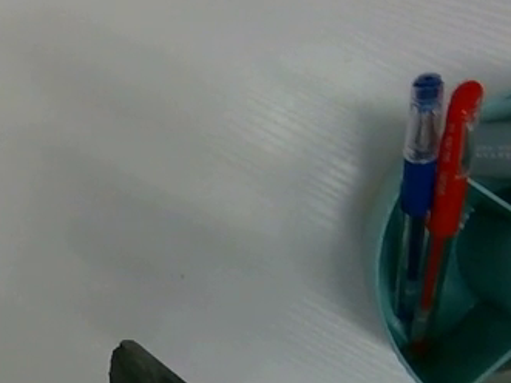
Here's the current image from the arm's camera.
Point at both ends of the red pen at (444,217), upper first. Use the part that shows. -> (468,81) and (422,346)
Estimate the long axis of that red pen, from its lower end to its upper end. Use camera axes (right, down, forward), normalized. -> x=-0.09, y=-0.76, z=-0.65
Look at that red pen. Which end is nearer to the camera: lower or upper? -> Upper.
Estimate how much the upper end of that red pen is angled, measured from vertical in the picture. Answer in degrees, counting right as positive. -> 10
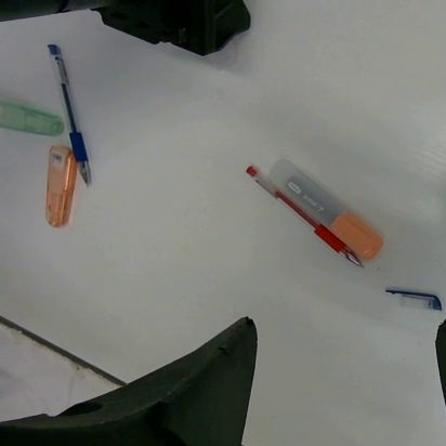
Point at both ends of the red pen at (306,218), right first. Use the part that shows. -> (363,266) and (247,168)
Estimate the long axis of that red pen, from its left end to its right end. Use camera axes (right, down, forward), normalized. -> x=0.68, y=0.62, z=-0.40
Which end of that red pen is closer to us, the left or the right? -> Right.
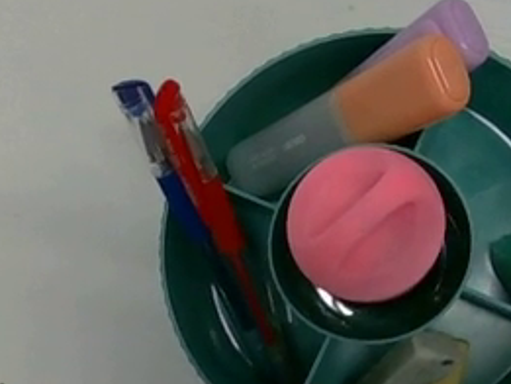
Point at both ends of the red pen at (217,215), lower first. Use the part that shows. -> (274,345) and (160,83)
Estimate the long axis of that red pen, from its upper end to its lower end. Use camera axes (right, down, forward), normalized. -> x=0.32, y=0.80, z=0.51
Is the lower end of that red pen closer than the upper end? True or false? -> False.
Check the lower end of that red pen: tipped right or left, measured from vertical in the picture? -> Right.
